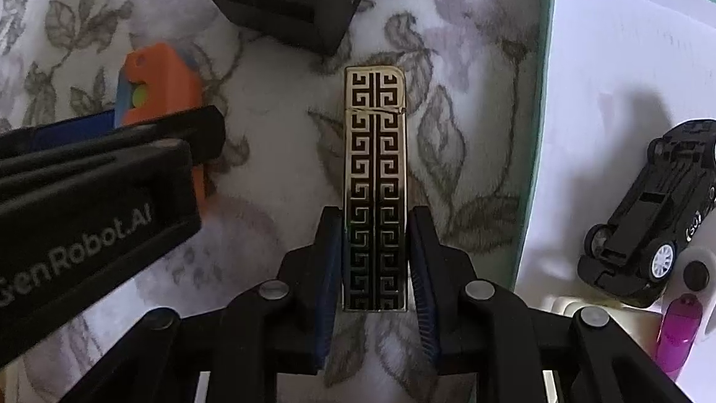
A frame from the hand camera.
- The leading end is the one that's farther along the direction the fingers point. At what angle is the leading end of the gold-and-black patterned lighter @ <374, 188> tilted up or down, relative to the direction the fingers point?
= up by 61 deg
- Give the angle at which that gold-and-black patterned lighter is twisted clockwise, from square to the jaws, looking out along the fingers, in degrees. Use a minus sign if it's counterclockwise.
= -1
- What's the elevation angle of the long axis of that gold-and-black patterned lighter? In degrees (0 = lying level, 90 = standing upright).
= 2 deg
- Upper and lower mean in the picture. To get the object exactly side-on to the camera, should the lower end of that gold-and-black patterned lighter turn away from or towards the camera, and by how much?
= turn it away from the camera by 4 deg
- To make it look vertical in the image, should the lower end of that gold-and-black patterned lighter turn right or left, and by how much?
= turn it left by 1 deg
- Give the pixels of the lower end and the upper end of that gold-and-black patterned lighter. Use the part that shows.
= <376, 310> and <372, 65>
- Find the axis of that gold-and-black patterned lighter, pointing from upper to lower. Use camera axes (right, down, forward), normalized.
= [0.01, 1.00, -0.03]
